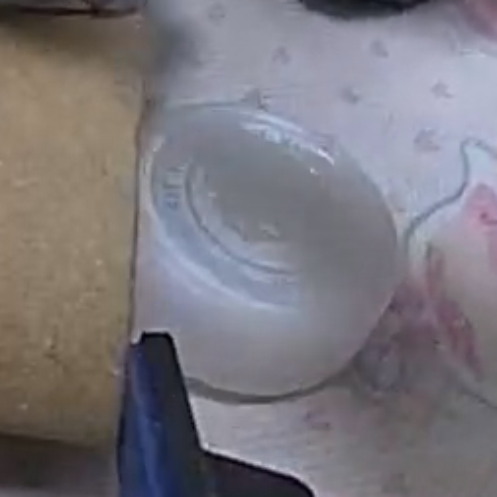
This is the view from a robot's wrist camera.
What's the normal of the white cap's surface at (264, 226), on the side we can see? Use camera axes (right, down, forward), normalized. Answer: (0.52, -0.42, -0.75)
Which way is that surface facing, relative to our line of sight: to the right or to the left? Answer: To the right
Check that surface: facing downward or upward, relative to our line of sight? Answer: Upward
